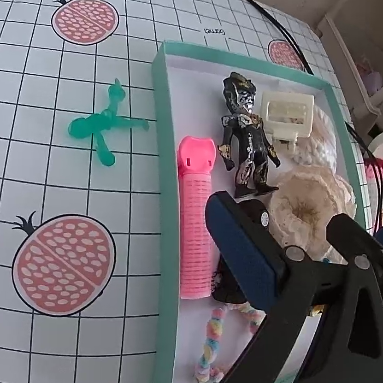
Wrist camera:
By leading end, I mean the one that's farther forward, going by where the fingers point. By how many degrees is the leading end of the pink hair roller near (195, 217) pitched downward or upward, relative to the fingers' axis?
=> 48 degrees up
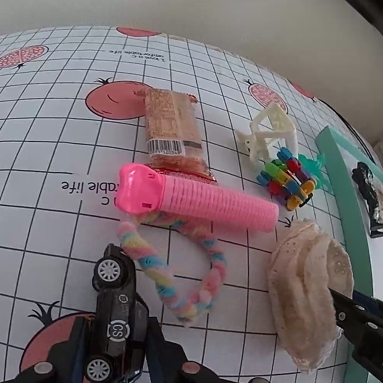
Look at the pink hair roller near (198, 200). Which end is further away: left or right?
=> right
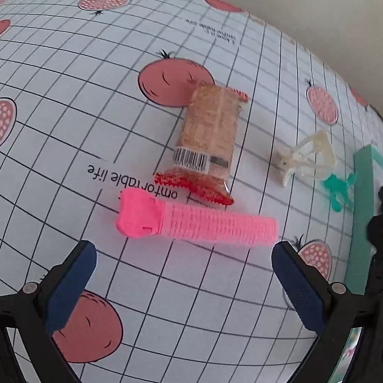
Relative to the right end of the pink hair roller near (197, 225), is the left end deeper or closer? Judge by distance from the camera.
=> closer
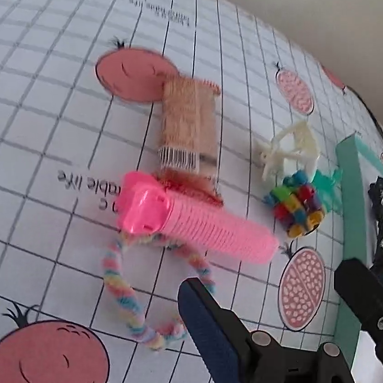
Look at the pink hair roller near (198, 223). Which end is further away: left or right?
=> right
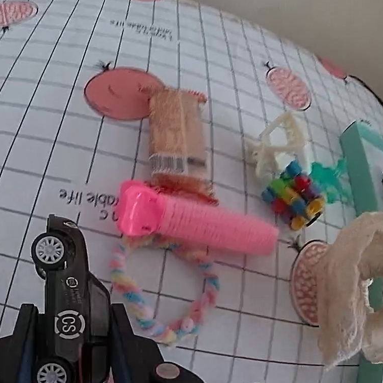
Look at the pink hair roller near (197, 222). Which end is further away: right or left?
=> right
